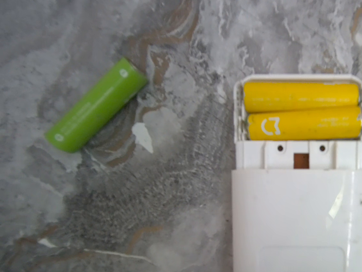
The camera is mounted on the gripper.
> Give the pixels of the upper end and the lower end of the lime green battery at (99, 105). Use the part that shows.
(137, 66) and (57, 148)
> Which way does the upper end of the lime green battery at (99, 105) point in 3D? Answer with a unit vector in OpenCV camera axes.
[0.68, -0.69, -0.25]
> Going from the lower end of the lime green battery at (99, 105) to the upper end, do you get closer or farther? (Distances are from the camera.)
closer
